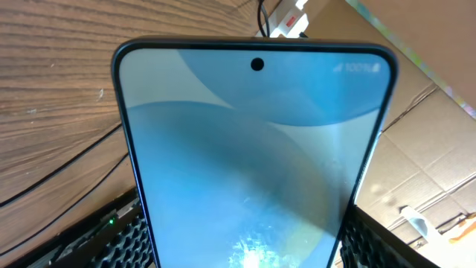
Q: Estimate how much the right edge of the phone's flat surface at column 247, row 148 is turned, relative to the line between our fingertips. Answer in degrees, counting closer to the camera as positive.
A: 0
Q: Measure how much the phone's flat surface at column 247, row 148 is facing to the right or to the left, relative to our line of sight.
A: to the right by 2°
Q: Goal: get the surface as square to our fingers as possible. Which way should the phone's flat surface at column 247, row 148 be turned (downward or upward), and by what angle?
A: turn it upward by 2°
